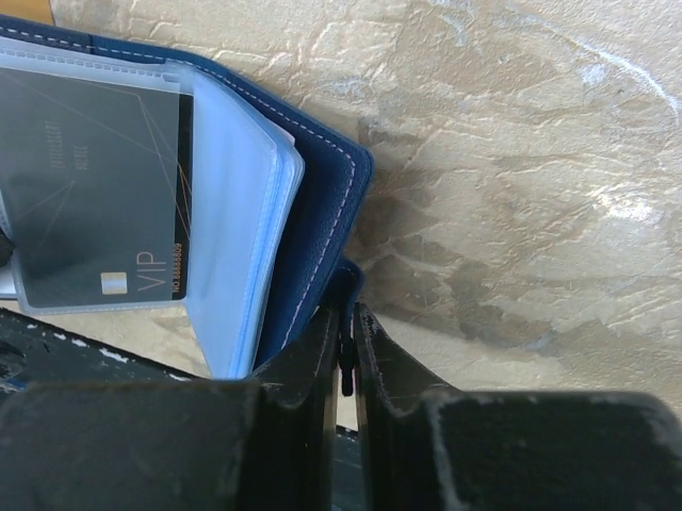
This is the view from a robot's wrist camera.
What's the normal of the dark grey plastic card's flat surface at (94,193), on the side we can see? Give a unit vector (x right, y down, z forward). [0.31, 0.60, -0.74]
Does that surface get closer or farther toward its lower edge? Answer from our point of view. farther
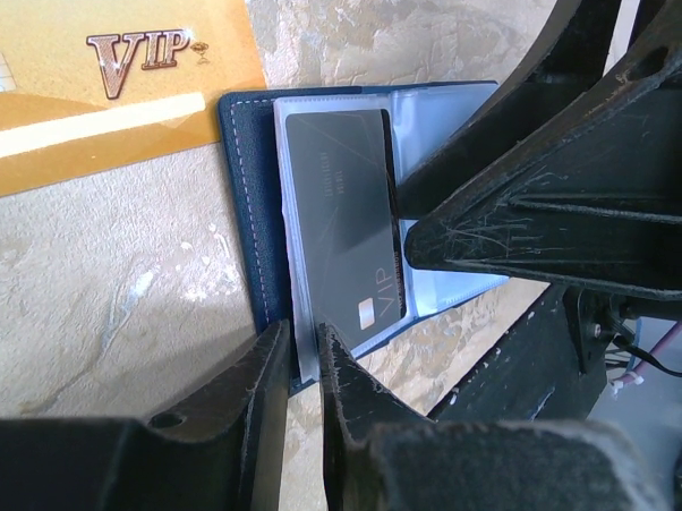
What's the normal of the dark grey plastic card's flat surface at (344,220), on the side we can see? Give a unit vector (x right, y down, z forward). [0.68, 0.08, -0.73]
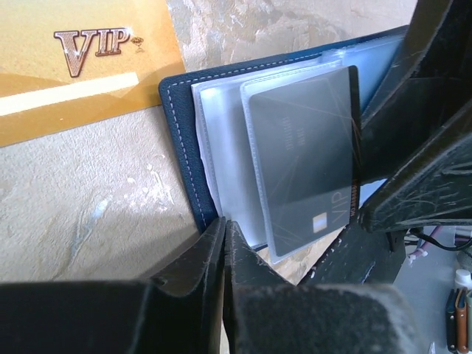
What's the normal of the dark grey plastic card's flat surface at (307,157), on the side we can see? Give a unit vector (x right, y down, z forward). [0.31, 0.38, -0.87]
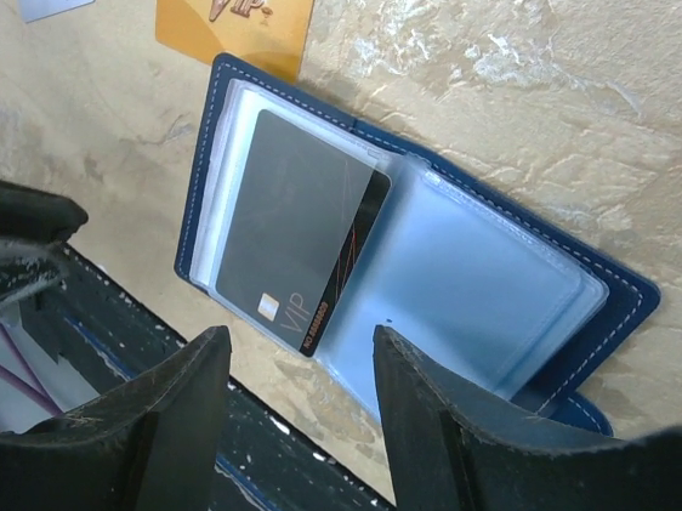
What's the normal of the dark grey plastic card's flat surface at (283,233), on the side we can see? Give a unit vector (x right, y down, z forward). [-0.47, 0.33, -0.82]
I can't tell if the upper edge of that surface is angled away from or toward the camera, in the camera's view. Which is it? toward the camera
